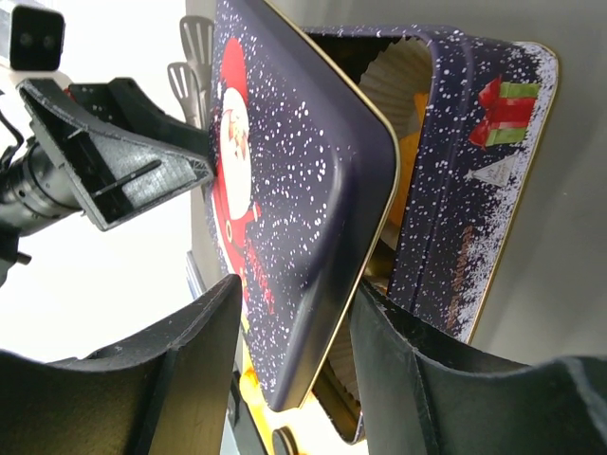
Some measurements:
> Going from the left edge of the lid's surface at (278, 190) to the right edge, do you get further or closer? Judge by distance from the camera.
closer
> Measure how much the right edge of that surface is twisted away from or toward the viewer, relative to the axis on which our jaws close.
toward by 66°
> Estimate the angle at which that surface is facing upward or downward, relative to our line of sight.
down by 4°
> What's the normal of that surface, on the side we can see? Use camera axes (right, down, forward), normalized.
(-0.91, 0.06, -0.42)
